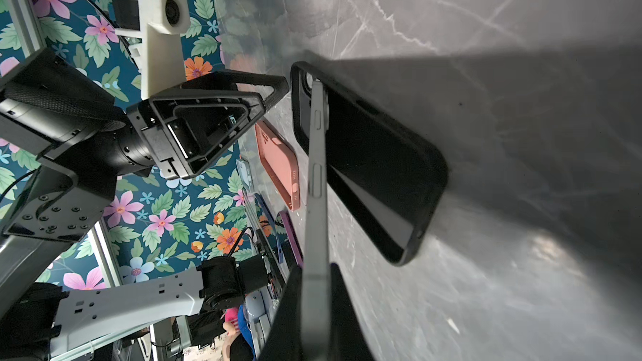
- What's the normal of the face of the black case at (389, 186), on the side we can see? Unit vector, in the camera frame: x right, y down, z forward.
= [-0.86, 0.29, -0.41]
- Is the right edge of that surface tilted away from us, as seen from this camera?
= No
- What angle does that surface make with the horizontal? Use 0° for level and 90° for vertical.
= 2 degrees
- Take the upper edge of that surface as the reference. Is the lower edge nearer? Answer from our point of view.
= No
